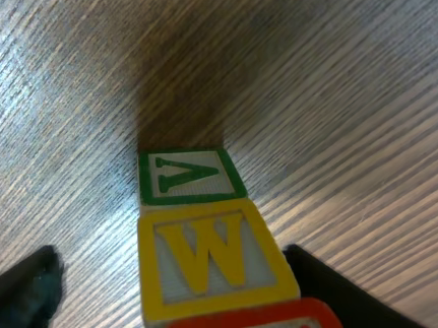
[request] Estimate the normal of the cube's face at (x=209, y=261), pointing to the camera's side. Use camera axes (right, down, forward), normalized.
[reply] x=0.05, y=-0.83, z=-0.55
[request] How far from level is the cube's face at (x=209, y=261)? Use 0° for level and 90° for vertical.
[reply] 89 degrees
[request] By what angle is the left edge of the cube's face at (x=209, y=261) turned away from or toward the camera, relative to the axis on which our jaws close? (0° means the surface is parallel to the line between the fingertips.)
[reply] Away from the camera by 2 degrees
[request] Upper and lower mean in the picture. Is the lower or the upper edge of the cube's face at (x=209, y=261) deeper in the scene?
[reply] The upper edge
